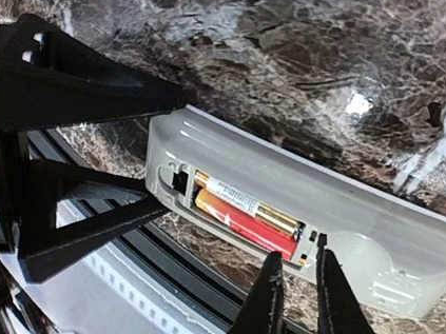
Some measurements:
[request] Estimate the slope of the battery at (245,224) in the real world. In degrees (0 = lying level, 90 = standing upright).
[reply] 1°
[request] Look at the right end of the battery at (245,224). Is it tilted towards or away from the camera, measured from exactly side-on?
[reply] towards
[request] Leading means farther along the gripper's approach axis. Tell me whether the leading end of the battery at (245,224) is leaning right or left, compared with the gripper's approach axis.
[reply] left
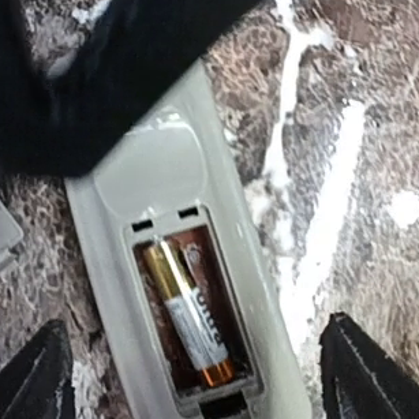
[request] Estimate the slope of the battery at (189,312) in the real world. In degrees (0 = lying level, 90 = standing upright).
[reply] 2°
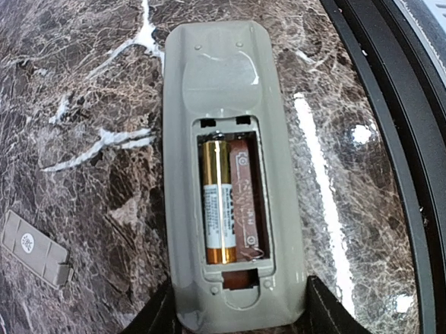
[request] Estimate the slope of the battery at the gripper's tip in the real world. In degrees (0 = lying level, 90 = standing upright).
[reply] 3°
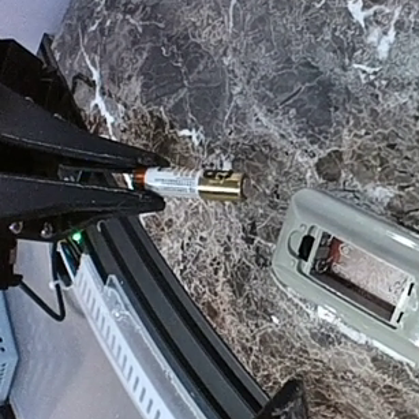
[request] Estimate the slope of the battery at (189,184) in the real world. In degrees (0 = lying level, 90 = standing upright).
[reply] 25°
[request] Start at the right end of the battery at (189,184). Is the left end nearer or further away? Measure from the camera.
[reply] further away
